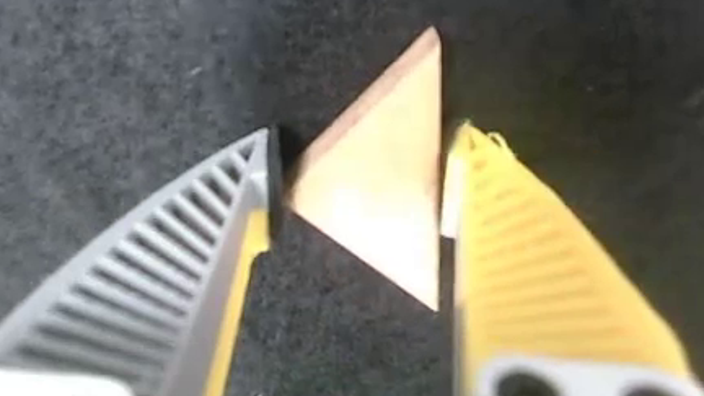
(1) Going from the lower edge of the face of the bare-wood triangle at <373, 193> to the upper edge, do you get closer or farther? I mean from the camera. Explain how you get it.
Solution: Normal (right, down, forward): x=-0.04, y=0.51, z=-0.86
Result: closer
